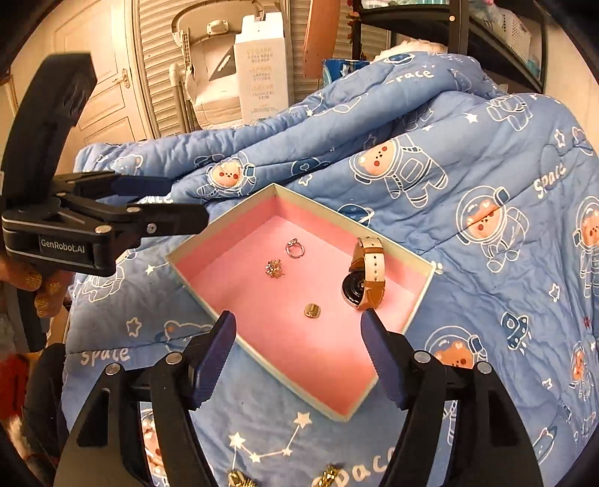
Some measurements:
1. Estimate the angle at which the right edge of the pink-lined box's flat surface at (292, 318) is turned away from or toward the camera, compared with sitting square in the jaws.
Toward by 1 degree
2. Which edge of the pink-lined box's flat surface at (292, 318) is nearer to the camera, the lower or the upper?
Lower
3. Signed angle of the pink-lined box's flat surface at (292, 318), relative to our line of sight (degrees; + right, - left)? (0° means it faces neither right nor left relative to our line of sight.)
-2
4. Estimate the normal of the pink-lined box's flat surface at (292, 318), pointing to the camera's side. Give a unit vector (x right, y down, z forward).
(-0.01, -0.68, -0.74)
